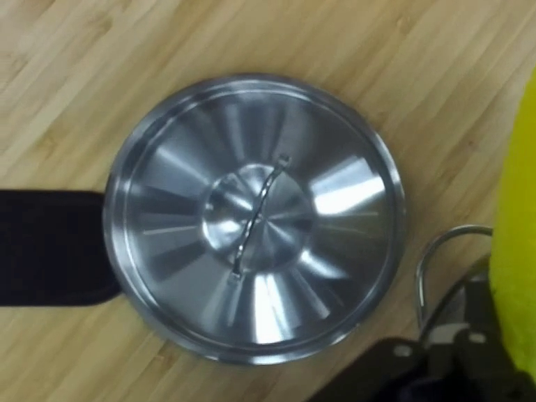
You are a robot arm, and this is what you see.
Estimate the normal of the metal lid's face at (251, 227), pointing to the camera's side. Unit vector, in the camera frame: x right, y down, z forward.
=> x=-0.21, y=-0.09, z=-0.97
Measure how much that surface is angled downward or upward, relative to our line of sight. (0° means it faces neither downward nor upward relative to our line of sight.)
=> Upward by 3 degrees.
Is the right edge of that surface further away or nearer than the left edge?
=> Nearer.
